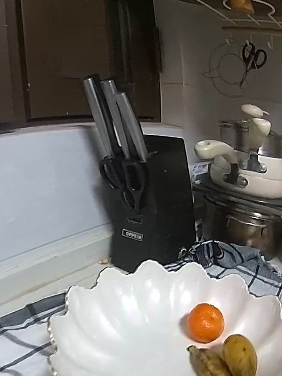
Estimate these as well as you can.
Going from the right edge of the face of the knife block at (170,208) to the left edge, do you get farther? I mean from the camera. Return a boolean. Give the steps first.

Normal (right, down, forward): x=0.76, y=0.15, z=-0.63
Result: false

